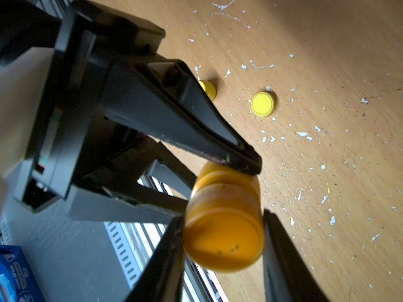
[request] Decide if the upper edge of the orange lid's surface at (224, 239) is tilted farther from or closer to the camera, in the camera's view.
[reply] Closer to the camera
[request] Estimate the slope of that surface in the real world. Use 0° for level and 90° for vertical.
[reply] 28°
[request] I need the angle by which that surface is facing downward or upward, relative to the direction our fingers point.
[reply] 16° upward
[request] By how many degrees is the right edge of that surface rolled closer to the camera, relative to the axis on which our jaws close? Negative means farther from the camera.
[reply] 0
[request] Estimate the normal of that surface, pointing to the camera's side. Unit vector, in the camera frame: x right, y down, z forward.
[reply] x=-0.07, y=0.39, z=-0.92
